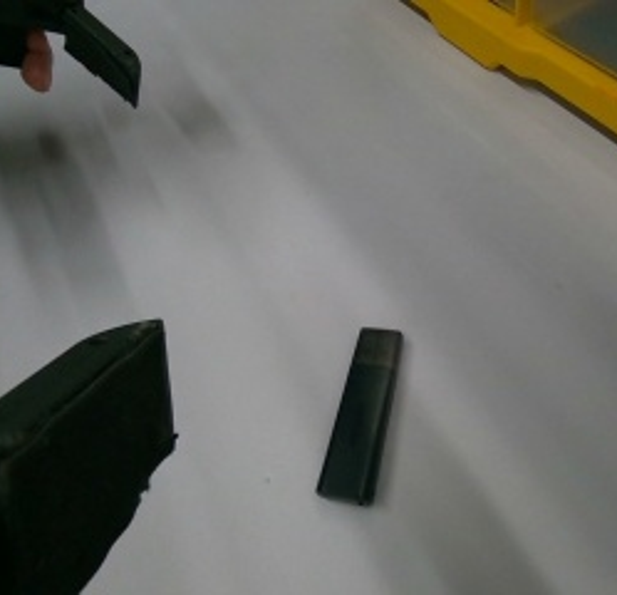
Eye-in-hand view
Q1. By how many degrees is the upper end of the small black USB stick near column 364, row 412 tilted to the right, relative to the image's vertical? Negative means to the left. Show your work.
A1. Ends: upper column 383, row 328; lower column 343, row 501
Result: 13

